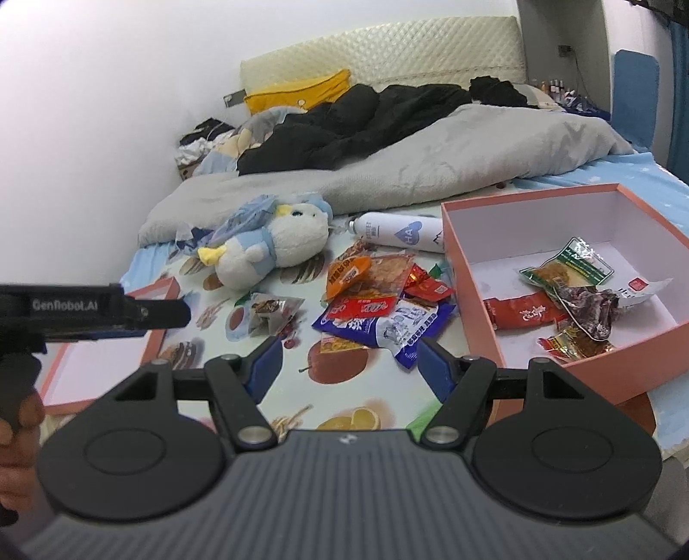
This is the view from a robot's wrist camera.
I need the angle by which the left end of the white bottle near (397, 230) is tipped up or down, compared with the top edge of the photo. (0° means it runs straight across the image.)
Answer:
7 deg up
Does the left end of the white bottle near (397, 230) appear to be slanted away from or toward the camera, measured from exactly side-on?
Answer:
Away from the camera
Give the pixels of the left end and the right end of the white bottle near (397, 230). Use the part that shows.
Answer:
(349, 224) and (446, 236)
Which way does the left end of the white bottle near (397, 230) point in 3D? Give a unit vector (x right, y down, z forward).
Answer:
x=-0.82, y=-0.18, z=0.54
